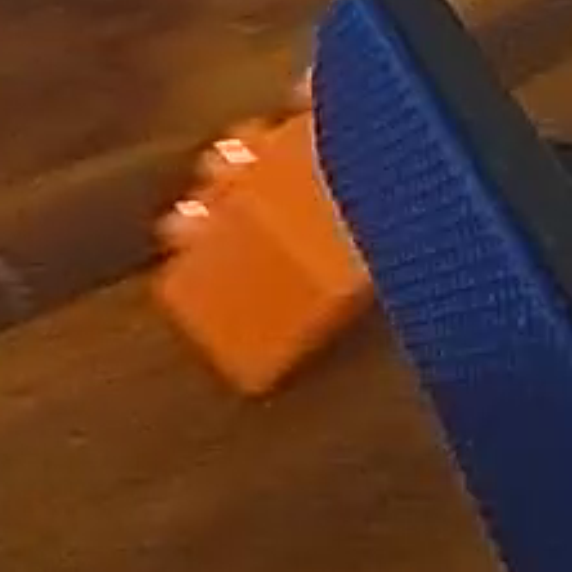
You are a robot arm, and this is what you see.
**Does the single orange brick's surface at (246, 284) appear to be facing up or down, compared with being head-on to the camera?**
Down.

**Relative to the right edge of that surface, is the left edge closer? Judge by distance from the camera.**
No.

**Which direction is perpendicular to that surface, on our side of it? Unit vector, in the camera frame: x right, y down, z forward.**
x=-0.64, y=0.58, z=-0.52

